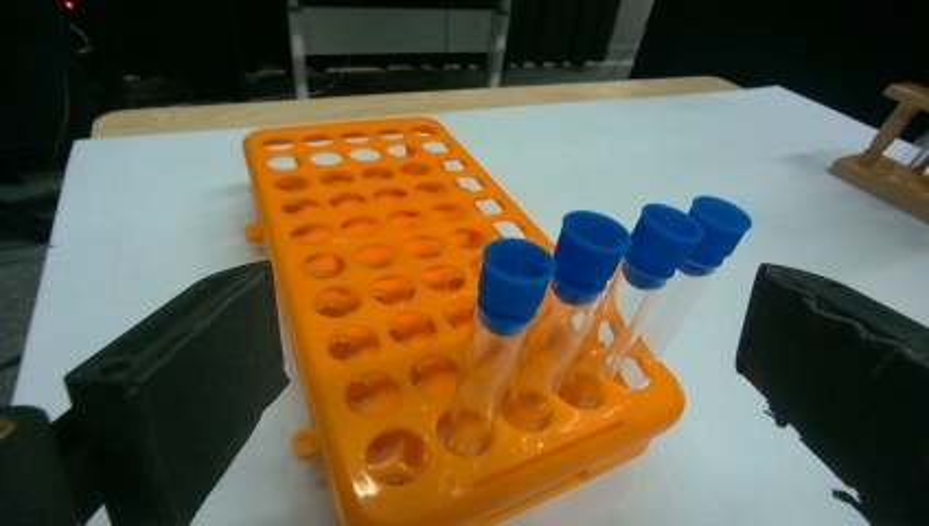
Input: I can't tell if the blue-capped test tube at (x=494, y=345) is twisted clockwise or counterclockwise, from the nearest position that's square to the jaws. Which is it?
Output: Clockwise.
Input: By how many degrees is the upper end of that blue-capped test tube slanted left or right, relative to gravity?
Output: Right by 1°.
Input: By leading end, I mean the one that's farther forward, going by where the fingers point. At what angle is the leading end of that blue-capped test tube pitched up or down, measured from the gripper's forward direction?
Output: Down by 64°.
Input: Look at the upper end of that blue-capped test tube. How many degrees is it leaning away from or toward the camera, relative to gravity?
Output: Toward the camera by 3°.
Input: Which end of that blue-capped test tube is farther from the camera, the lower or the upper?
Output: The lower end.
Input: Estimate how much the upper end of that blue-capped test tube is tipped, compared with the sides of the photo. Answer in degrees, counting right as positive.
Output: 16
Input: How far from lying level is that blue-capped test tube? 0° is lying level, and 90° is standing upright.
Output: 86°.
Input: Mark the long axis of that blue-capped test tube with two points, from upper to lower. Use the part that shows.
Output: (x=524, y=240) and (x=461, y=455)
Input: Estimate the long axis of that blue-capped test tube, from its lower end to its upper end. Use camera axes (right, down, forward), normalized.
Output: x=0.13, y=-0.72, z=-0.69
